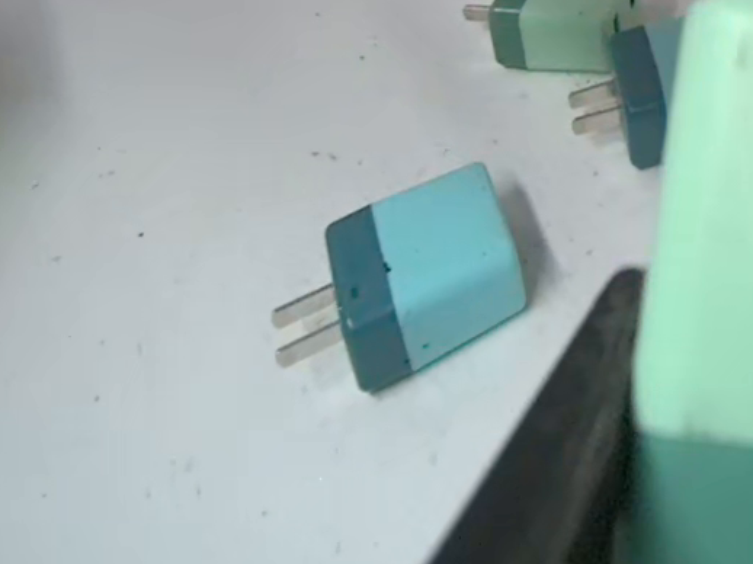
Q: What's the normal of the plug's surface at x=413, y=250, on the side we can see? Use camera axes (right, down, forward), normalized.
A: (-0.24, -0.65, -0.72)
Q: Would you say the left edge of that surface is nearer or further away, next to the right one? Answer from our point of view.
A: Further away
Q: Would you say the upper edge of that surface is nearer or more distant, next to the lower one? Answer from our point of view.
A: More distant
